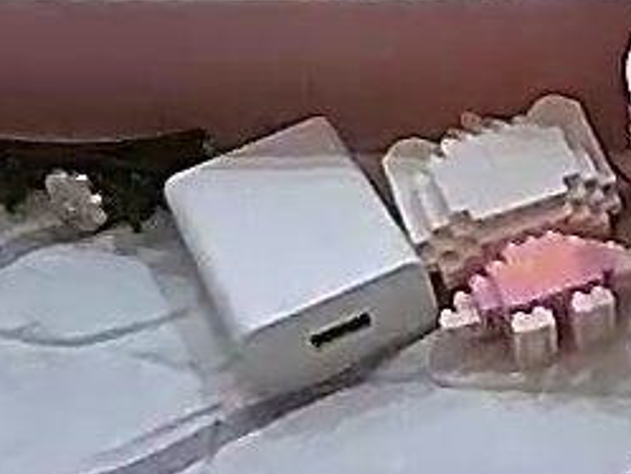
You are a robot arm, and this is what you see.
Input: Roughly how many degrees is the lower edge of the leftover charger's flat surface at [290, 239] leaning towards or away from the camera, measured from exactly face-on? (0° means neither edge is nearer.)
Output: 42 degrees towards
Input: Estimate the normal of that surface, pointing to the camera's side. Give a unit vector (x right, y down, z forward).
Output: [-0.20, -0.65, -0.73]
